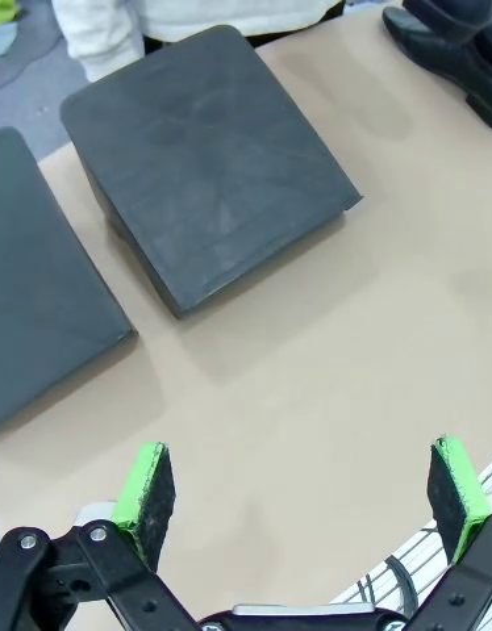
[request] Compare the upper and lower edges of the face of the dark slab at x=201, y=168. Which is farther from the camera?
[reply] The upper edge
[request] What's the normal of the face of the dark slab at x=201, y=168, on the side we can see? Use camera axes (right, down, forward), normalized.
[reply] (0.16, -0.08, -0.98)
